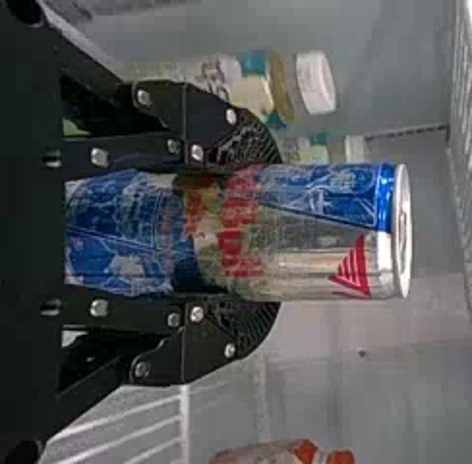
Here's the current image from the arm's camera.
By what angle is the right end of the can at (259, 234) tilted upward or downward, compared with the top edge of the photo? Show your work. Ends: right (411, 235); left (64, 233)
Result: 0 deg
